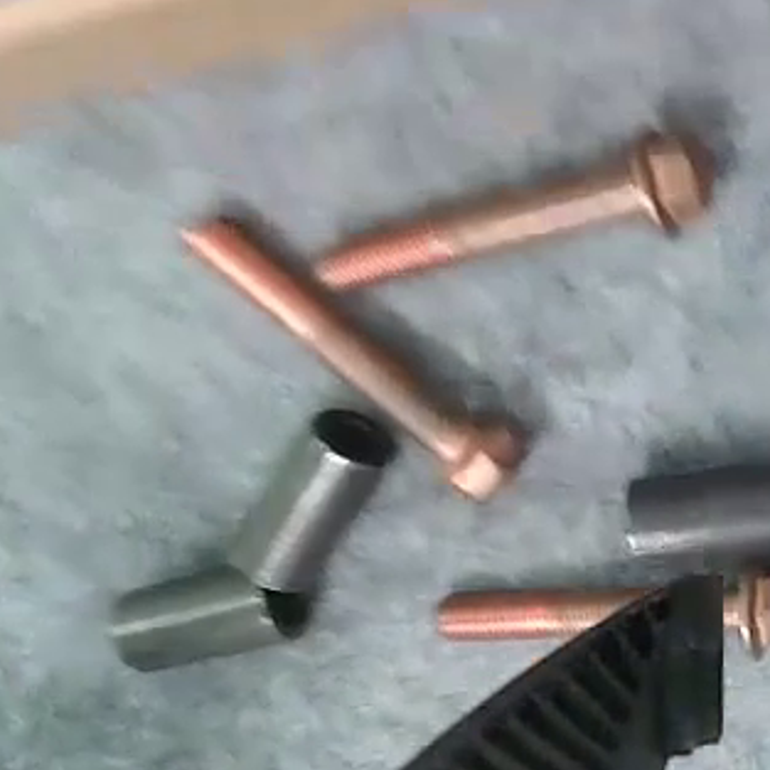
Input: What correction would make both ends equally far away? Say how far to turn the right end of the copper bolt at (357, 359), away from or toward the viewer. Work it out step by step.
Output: Ends: right (503, 481); left (194, 221)
Axis, left to right (right, down, forward): [0.72, 0.65, -0.24]
Result: Turn it 16 degrees away from the viewer.
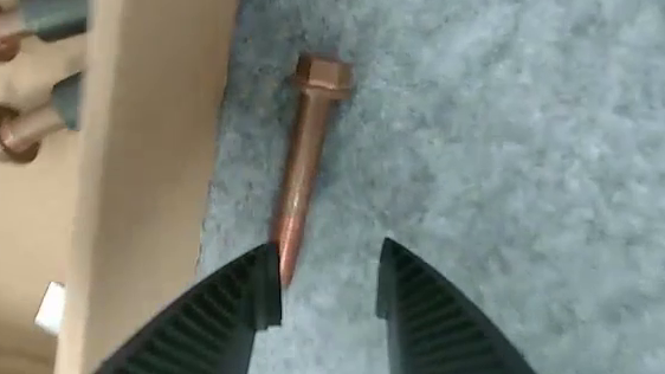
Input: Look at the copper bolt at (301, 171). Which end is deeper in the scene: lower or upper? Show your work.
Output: Ends: upper (324, 58); lower (277, 284)
Axis, lower to upper (right, down, forward): [0.21, -0.91, -0.35]
Result: Lower.
